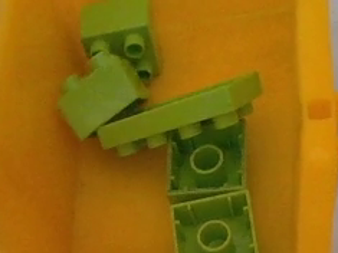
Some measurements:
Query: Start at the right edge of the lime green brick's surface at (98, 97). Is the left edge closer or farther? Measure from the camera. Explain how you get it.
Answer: Normal (right, down, forward): [-0.12, -0.47, -0.87]
Result: Farther
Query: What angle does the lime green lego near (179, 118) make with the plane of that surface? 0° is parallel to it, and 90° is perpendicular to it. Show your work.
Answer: Ends: left (101, 144); right (263, 91)
Axis, right to left (right, down, forward): [-0.92, 0.27, 0.27]
Other normal: [-0.12, -0.47, -0.87]
Result: 15 deg
